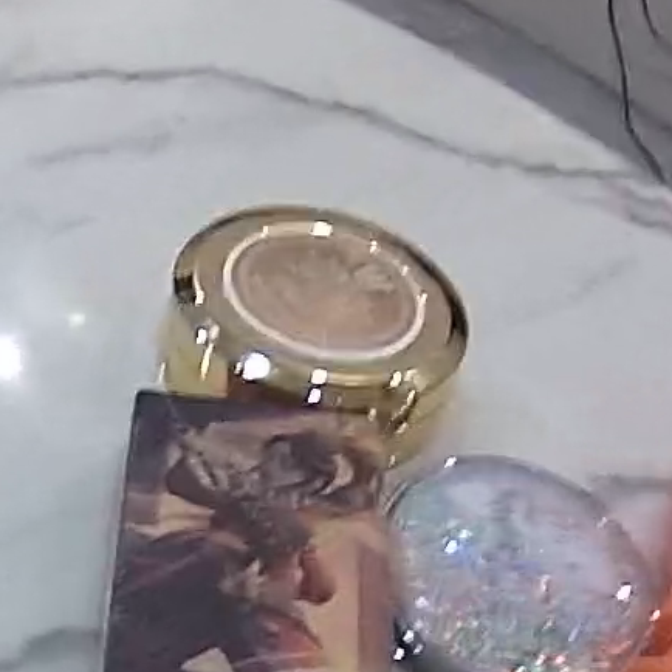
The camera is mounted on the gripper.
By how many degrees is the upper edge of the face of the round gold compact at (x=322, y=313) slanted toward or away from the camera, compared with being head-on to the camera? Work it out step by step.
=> Normal (right, down, forward): x=0.20, y=-0.74, z=-0.64
Result: away by 50°
